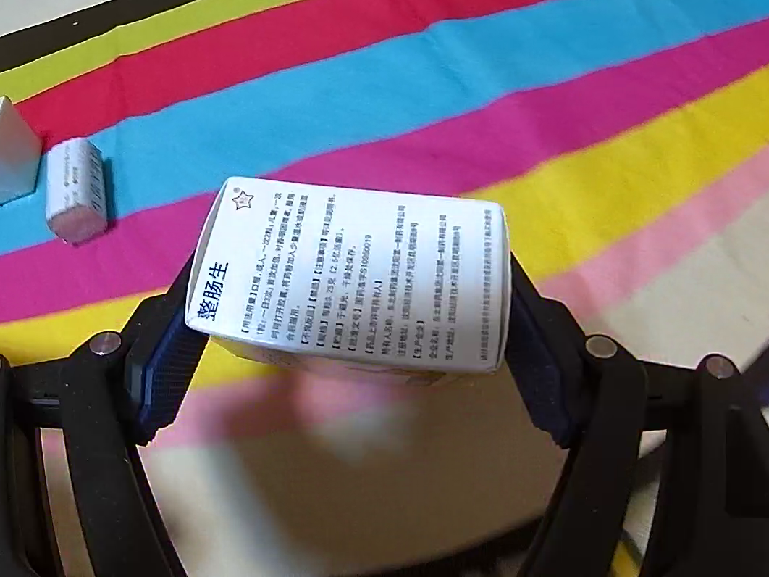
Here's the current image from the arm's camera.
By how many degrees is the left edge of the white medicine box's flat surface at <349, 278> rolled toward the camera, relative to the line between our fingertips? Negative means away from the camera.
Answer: -3
